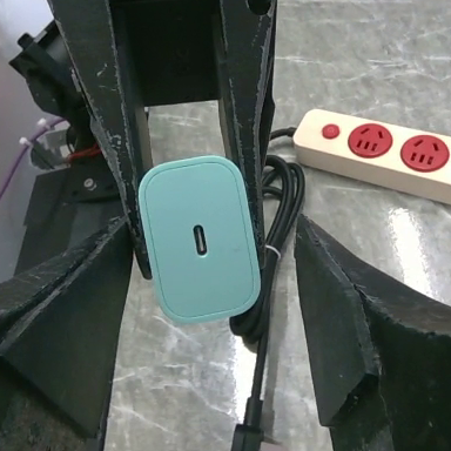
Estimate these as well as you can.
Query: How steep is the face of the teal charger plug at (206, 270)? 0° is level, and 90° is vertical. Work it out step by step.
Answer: Normal (right, down, forward): x=0.06, y=0.19, z=-0.98
Up: x=-0.28, y=-0.47, z=-0.84
Result: 44 degrees
